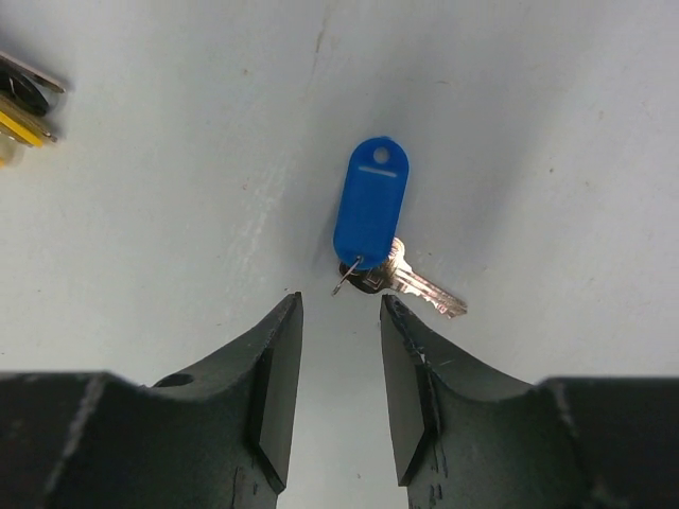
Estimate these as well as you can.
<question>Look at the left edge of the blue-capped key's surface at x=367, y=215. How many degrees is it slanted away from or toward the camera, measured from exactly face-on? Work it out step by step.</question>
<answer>Normal (right, down, forward): (-0.08, 0.17, -0.98)
Result: Away by 1°</answer>
